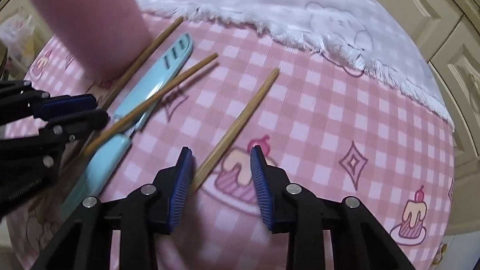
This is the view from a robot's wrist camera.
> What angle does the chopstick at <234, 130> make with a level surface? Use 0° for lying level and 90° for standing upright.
1 degree
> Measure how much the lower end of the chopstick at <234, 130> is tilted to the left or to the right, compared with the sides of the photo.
37 degrees left
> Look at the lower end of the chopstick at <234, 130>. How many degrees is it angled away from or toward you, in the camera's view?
17 degrees toward
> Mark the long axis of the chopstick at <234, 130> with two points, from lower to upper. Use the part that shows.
<188, 189> and <278, 68>
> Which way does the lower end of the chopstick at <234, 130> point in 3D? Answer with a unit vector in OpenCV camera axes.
[-0.57, 0.78, -0.25]
